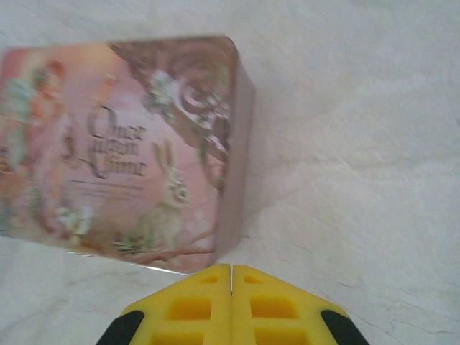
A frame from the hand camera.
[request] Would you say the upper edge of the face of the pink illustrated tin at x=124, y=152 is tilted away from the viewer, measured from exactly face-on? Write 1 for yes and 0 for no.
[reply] 1
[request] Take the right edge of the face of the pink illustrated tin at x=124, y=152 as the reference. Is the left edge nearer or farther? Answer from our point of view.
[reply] farther
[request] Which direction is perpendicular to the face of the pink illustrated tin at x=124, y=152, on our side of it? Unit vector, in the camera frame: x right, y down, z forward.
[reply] x=-0.28, y=-0.07, z=-0.96
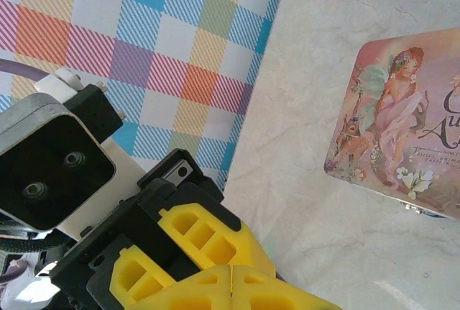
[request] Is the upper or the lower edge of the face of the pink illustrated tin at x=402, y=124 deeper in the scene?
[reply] upper
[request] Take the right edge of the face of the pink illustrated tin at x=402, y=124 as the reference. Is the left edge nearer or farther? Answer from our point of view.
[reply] farther
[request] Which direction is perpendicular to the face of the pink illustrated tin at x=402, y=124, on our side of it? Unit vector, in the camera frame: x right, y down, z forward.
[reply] x=-0.85, y=-0.15, z=-0.51
